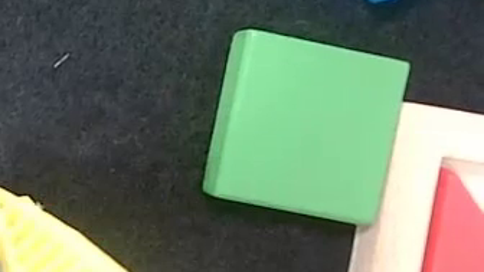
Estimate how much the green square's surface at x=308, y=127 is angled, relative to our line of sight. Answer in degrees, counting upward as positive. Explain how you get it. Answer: Normal (right, down, forward): (0.35, 0.06, -0.93)
Result: -3
